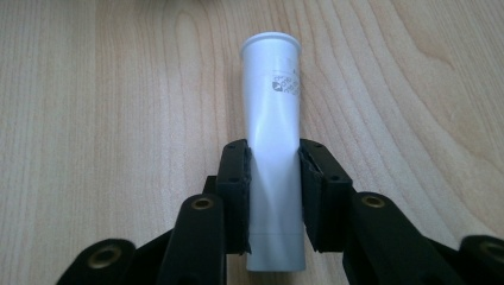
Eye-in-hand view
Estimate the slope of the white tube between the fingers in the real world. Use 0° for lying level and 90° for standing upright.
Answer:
4 degrees
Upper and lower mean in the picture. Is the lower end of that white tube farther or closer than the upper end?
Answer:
closer
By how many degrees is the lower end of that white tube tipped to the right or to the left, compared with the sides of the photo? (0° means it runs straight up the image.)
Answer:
right by 4 degrees
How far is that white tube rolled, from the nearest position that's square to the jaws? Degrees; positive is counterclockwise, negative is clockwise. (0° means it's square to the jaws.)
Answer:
3
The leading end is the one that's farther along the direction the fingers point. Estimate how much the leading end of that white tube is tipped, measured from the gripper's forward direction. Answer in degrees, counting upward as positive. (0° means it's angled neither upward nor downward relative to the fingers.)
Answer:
59
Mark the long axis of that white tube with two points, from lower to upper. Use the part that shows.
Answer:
x=281, y=271 and x=265, y=32
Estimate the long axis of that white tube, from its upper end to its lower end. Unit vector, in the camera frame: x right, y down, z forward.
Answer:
[0.05, 0.97, -0.22]
